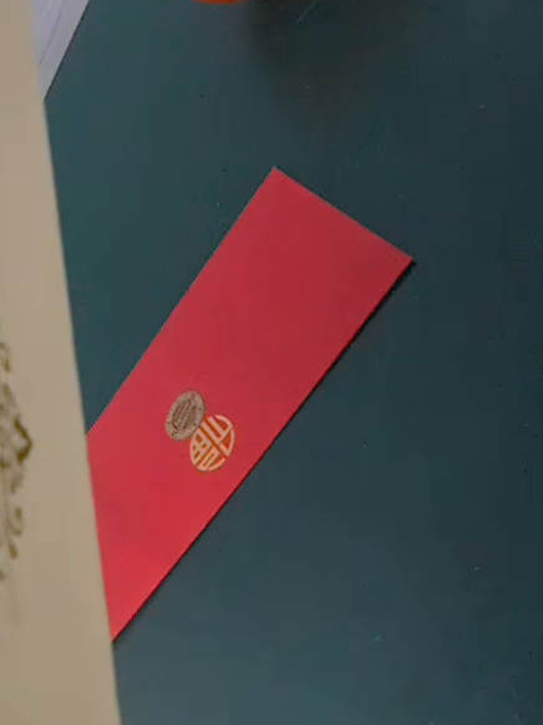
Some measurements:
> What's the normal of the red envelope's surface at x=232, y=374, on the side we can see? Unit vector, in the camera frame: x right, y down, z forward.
x=-0.58, y=-0.43, z=-0.70
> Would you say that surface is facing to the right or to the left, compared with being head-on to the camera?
Left.
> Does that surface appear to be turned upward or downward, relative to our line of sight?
Up.
